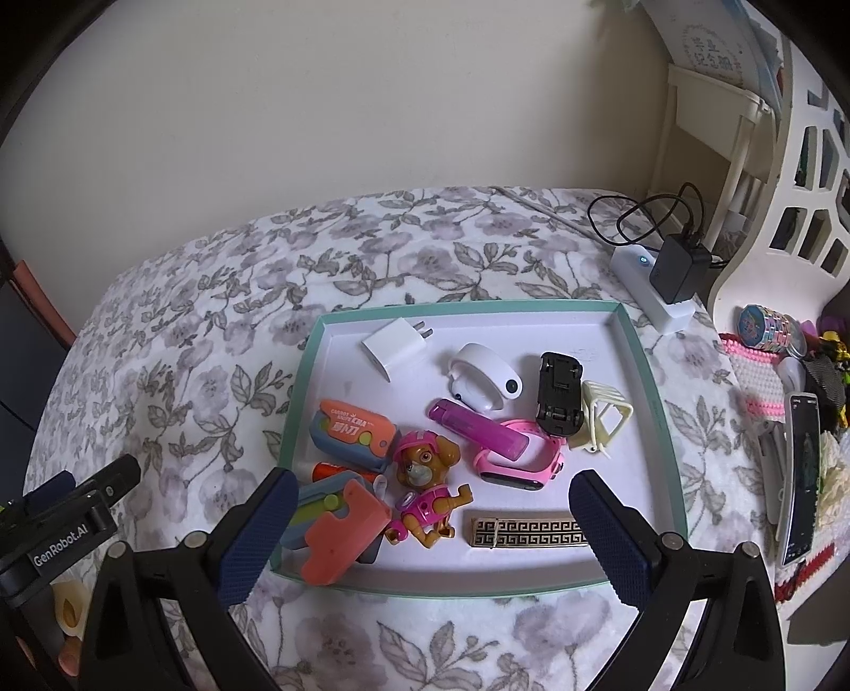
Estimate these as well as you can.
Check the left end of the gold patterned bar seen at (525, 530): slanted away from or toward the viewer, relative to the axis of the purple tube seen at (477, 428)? toward
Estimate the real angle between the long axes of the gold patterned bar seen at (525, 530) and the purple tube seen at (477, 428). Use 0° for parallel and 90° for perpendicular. 41 degrees
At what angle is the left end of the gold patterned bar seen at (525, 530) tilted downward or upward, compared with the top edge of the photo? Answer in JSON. {"direction": "down", "degrees": 1}
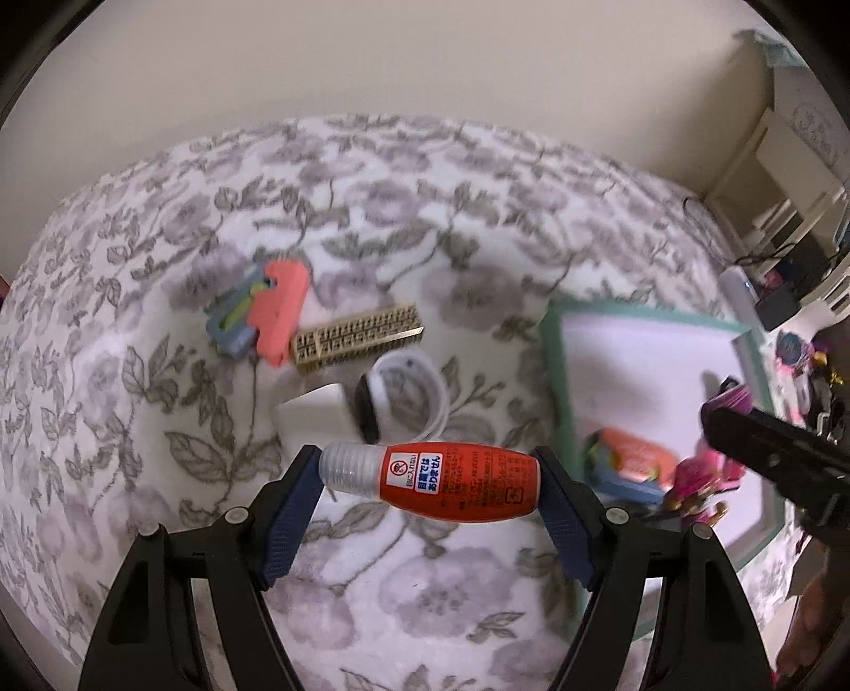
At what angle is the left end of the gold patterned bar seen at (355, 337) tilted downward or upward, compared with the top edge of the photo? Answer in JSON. {"direction": "down", "degrees": 17}
